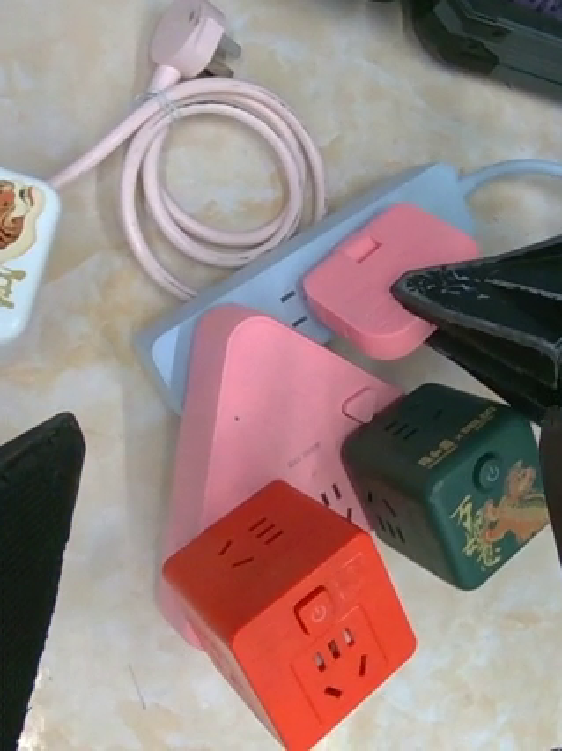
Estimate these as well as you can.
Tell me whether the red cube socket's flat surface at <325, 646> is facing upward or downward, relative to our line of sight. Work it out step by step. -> Normal (right, down, forward): (0.45, 0.13, -0.88)
Result: Down.
